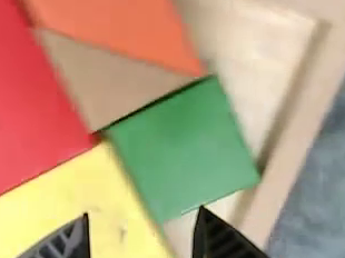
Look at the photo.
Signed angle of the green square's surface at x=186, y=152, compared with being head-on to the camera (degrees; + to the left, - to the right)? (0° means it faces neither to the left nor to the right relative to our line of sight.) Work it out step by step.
Normal (right, down, forward): (0.05, 0.37, -0.93)
Result: -5
